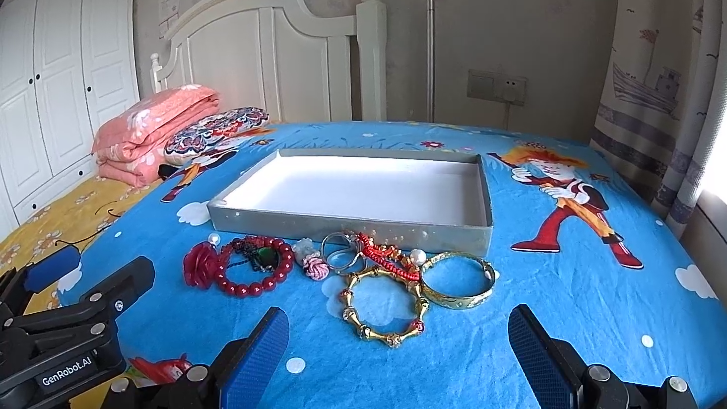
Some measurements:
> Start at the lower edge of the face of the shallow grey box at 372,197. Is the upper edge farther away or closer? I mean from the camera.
farther away
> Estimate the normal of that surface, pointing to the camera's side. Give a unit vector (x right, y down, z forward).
x=-0.08, y=-0.85, z=-0.53
